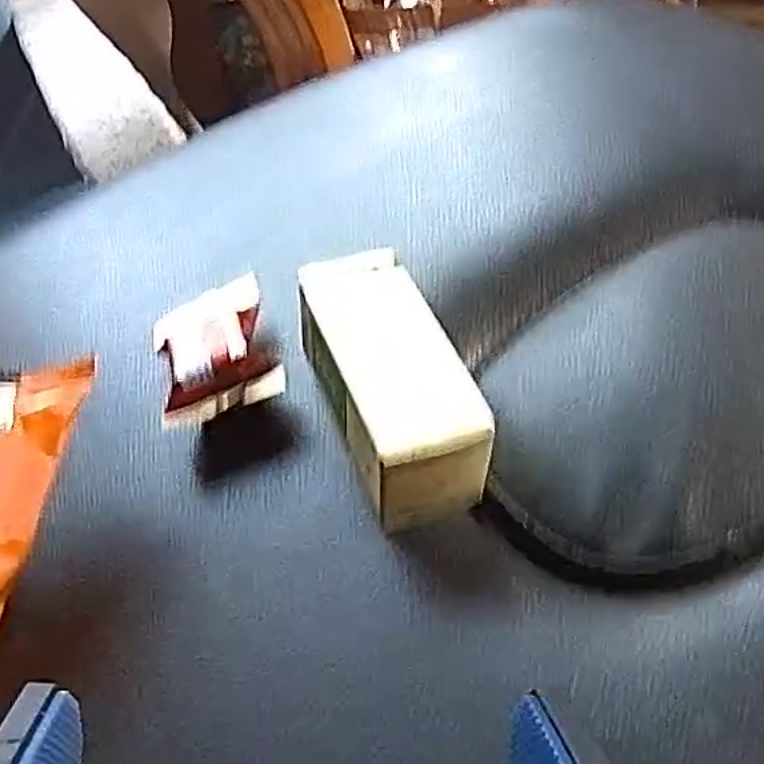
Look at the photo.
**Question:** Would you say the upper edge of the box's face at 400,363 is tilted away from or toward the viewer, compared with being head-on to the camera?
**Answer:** Away.

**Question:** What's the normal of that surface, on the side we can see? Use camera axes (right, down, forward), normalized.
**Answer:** [-0.04, -0.66, -0.75]

